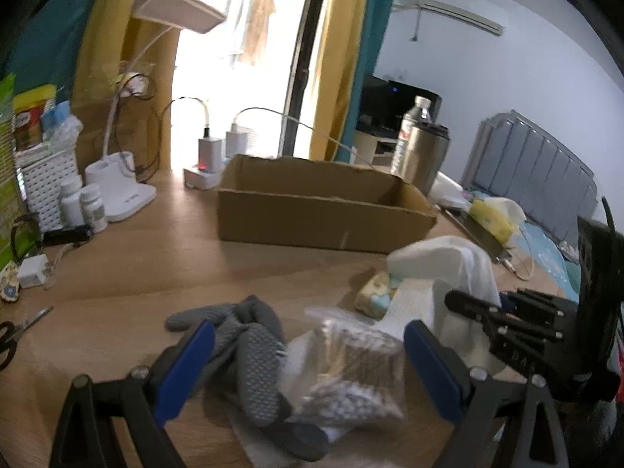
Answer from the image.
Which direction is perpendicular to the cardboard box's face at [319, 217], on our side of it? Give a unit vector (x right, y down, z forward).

(0.06, 0.68, -0.73)

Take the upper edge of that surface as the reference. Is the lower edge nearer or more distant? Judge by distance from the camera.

More distant.

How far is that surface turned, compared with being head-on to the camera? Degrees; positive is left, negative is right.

-6

